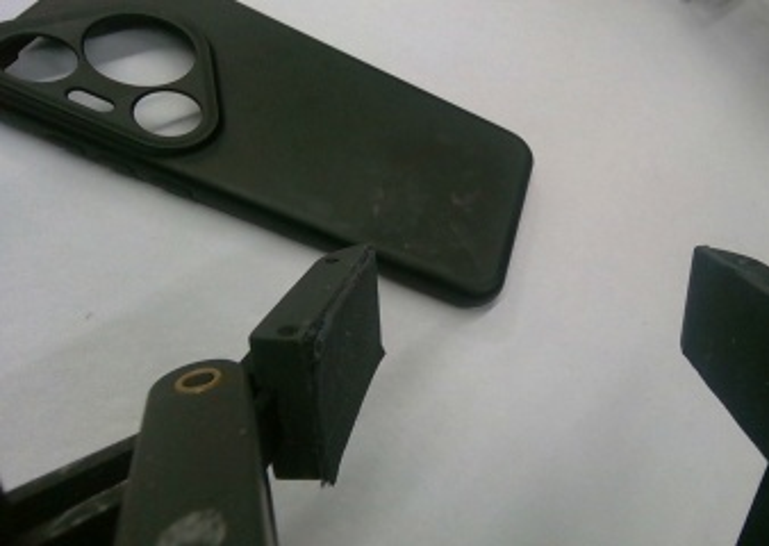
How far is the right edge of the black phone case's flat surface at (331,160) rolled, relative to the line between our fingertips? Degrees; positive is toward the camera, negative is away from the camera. -21
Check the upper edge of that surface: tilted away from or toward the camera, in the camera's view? Away.
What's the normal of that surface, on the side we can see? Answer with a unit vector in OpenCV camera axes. [0.19, -0.40, -0.90]
